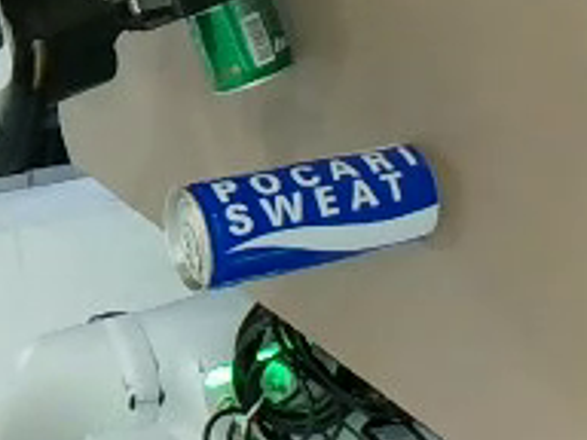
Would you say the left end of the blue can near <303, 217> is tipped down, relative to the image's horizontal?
Yes.
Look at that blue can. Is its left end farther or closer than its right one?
Closer.
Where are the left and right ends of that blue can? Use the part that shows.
<168, 244> and <438, 191>
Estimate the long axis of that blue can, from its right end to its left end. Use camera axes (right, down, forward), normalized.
x=-0.90, y=0.18, z=-0.39
